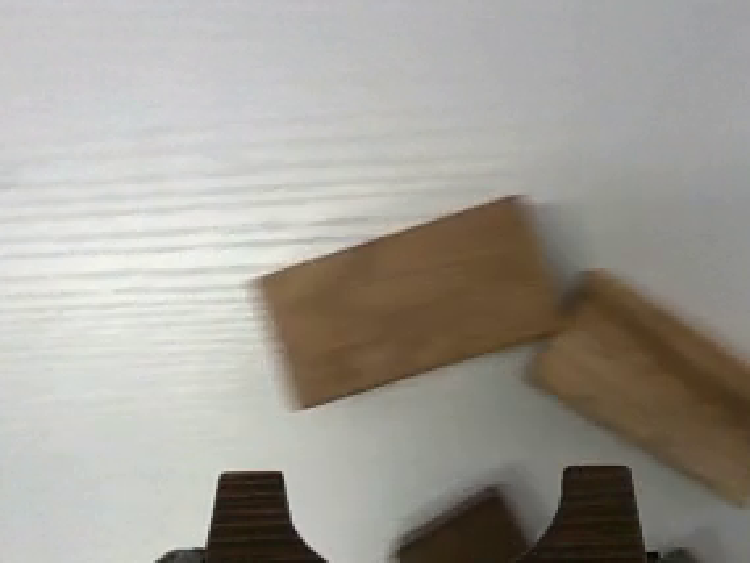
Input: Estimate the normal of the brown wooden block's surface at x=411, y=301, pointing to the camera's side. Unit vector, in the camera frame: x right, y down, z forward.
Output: [-0.07, -0.01, -1.00]
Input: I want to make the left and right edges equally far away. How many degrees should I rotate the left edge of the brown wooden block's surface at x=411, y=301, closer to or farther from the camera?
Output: Turn it closer to the camera by 2°.
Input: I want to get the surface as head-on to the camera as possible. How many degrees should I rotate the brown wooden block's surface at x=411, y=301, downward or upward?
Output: Turn it upward by 1°.
